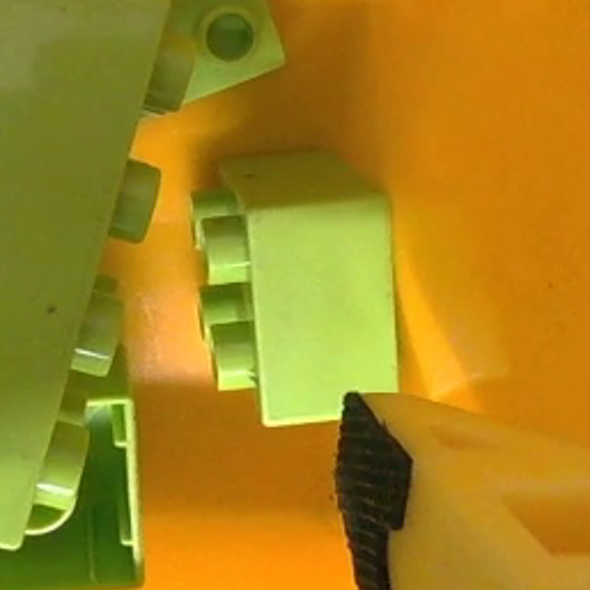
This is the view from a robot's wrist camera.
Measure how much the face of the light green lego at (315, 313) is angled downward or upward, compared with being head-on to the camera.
down by 20°
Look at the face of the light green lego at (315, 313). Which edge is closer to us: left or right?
left
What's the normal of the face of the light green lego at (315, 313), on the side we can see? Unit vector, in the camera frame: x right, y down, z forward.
x=0.22, y=0.32, z=-0.92
